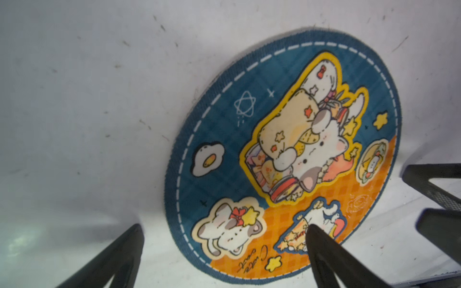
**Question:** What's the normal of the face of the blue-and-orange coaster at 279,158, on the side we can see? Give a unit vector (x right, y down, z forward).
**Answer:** (0.27, 0.32, -0.91)

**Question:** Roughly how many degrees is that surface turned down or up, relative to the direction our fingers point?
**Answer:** 8° up

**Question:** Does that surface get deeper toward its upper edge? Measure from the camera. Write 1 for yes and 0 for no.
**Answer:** 0

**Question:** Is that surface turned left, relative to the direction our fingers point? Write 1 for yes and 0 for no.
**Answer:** 0

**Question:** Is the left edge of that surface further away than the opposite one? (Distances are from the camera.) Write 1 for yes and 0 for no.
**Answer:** 0

